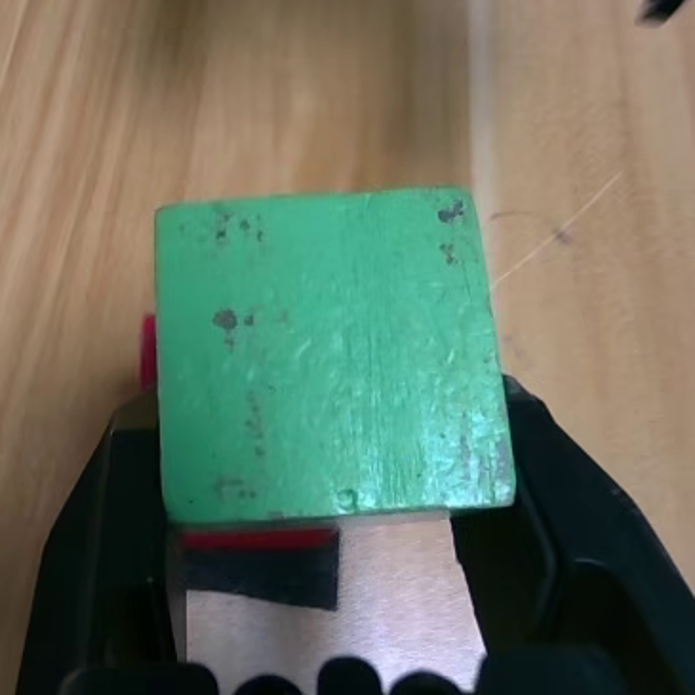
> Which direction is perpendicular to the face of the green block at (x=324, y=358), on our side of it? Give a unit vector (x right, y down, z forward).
(0.13, -0.26, -0.96)
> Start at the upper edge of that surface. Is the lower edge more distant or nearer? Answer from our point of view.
nearer
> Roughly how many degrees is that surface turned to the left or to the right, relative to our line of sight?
6 deg to the right
